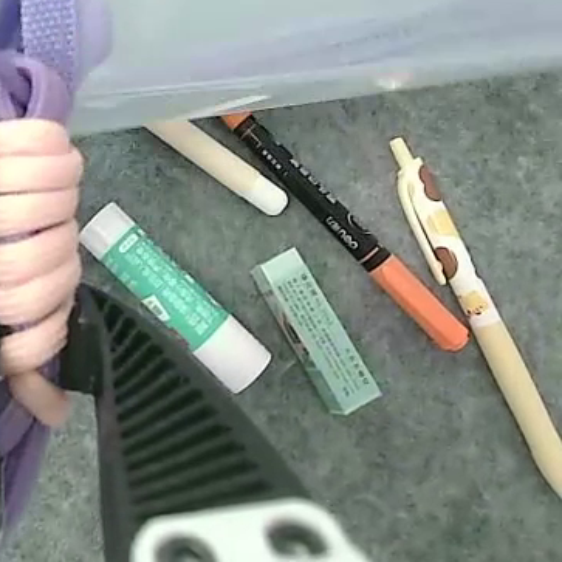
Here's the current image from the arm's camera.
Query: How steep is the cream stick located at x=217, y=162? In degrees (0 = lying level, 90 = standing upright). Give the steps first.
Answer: Ends: left x=152, y=115; right x=284, y=209
Axis, right to left (right, down, forward): (-0.79, -0.60, -0.10)
Up: (0.27, -0.15, -0.95)
Result: 2 deg
